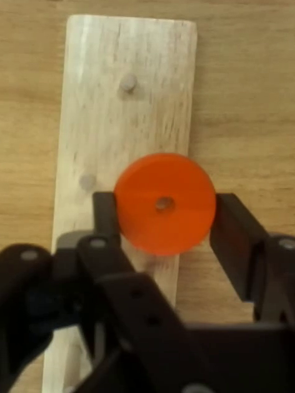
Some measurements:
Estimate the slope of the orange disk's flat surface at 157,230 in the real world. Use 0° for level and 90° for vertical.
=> 7°.
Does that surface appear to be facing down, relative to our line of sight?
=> Yep.
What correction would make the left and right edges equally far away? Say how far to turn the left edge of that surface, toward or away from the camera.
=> Turn it away from the camera by 7°.
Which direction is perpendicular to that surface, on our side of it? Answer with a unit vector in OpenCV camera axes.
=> [0.11, 0.21, -0.97]
